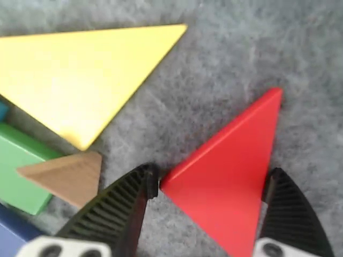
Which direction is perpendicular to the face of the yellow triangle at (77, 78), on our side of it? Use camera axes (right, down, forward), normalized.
x=0.01, y=0.31, z=-0.95
